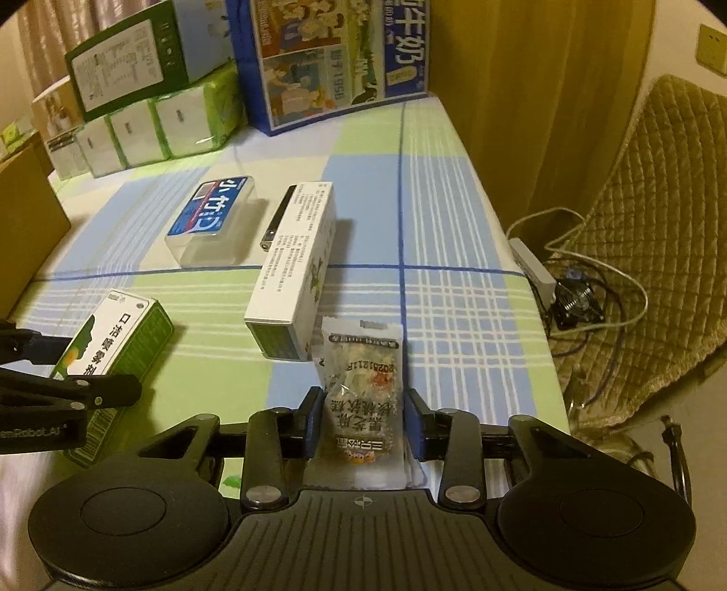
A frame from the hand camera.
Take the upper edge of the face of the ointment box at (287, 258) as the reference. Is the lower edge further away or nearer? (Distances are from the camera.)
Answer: Nearer.
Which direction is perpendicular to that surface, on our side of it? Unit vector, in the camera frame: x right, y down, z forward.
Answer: x=-0.03, y=-0.63, z=-0.78
